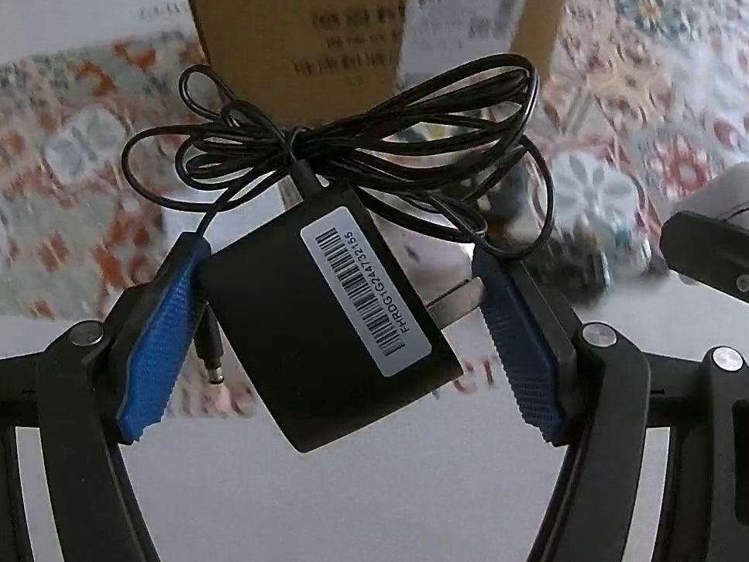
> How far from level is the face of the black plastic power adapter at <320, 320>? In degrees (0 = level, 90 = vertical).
22°.
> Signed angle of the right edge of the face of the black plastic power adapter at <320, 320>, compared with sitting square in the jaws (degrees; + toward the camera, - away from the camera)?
5
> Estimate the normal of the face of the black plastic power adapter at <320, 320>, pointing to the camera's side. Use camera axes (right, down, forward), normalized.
[0.00, -0.02, -1.00]
